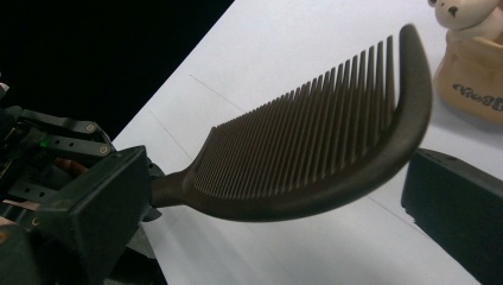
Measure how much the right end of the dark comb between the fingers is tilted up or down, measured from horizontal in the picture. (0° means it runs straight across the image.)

Up by 18 degrees

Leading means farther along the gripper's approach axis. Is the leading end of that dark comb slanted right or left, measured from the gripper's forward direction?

Left

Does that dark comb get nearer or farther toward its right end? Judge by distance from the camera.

Nearer

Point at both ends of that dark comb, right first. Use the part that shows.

(449, 106) and (154, 201)

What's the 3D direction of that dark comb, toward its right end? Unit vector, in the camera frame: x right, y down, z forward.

(0.66, -0.28, -0.69)

